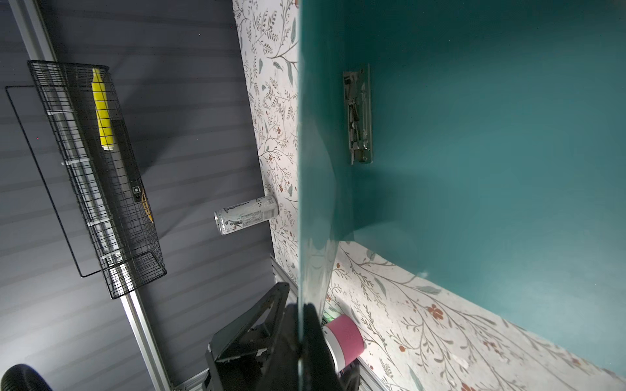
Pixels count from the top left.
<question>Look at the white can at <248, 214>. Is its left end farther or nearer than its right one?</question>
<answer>nearer</answer>
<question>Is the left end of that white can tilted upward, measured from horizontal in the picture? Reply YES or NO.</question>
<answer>NO</answer>
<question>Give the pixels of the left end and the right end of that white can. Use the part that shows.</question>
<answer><216, 225> and <277, 203></answer>
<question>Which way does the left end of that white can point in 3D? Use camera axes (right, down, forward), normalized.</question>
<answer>(-0.80, 0.29, -0.52)</answer>
